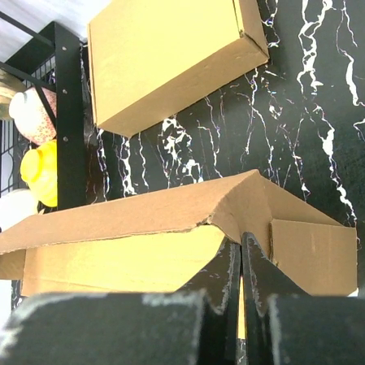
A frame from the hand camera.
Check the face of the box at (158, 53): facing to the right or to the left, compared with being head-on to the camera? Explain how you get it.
Normal (right, down, forward): (-0.68, -0.13, -0.72)
Result: To the left
